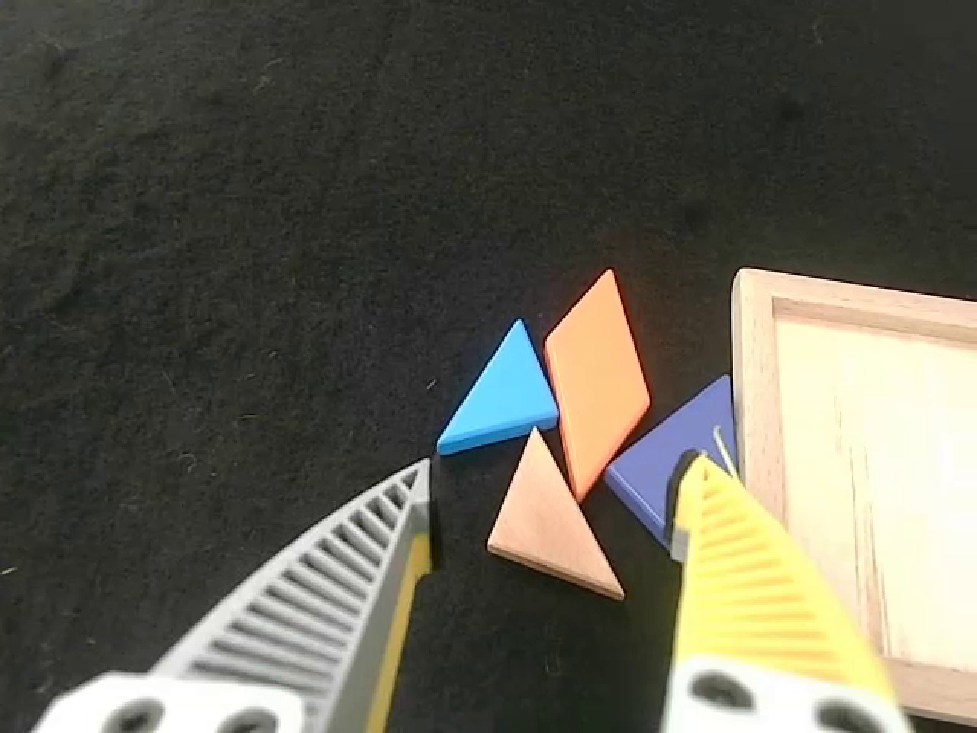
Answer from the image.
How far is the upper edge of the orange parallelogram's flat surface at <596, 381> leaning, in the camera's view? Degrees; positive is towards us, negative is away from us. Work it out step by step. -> Normal (right, down, forward): [0.03, -0.48, -0.88]
Result: -28
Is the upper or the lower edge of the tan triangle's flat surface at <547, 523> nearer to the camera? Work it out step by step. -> Normal (right, down, forward): [0.05, -0.44, -0.89]
Result: Lower.
